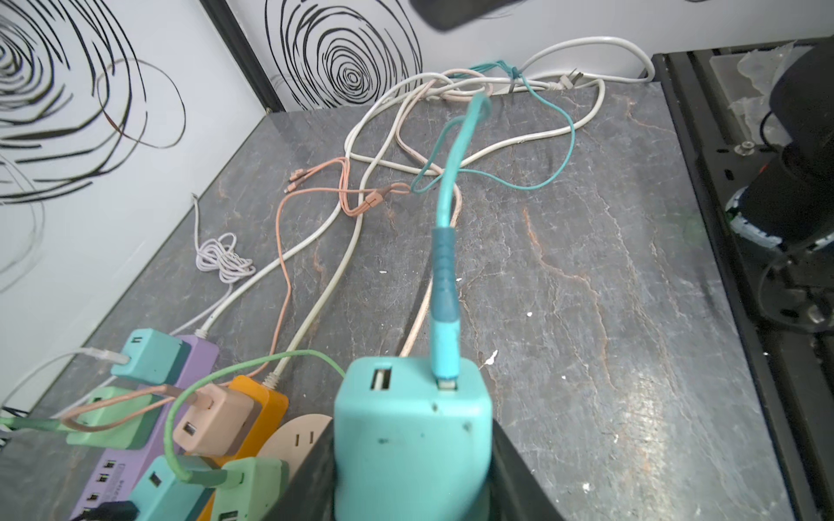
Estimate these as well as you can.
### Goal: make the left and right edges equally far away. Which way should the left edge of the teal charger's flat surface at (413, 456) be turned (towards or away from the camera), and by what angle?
0 degrees

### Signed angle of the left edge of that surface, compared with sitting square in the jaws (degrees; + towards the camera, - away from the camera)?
-1

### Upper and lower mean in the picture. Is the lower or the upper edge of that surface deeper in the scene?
lower

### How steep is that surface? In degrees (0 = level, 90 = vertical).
43 degrees

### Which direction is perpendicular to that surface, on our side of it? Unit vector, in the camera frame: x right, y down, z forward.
[0.01, 0.11, -0.99]

